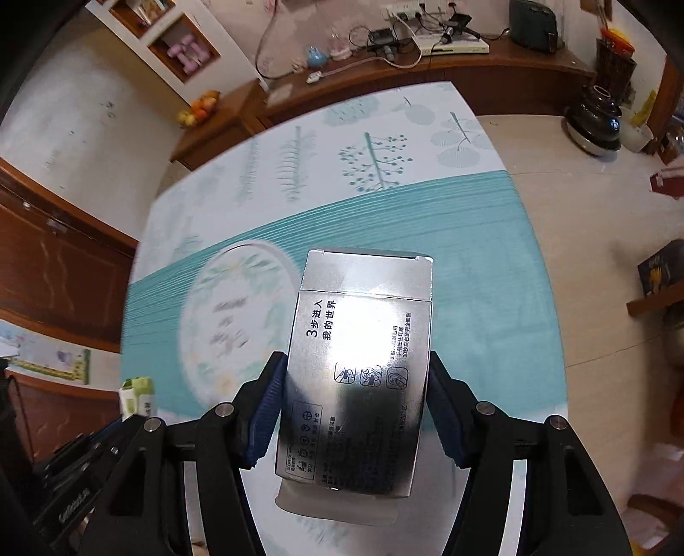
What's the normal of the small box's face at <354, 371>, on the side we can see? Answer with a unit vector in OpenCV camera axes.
(-0.14, -0.41, -0.90)

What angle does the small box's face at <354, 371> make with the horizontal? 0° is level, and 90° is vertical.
13 degrees

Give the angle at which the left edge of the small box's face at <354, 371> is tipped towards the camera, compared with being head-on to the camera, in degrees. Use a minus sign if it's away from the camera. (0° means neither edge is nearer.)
-5

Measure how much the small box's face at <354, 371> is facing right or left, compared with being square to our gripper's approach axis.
8 degrees left

